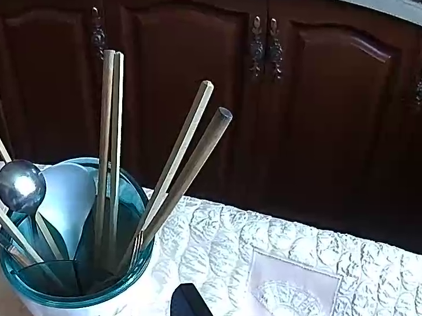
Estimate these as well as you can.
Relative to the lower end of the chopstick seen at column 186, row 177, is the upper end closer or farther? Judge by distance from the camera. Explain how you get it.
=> Ends: upper column 227, row 109; lower column 142, row 244
Axis, lower to upper (right, down, forward): x=0.48, y=-0.72, z=-0.51
Result: Closer
